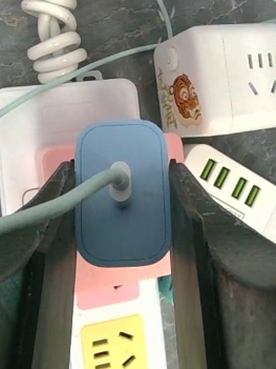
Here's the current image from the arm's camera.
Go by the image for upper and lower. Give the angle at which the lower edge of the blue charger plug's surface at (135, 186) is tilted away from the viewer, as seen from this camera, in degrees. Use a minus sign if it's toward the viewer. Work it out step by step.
Normal (right, down, forward): [0.07, -0.13, -0.99]
Result: -7
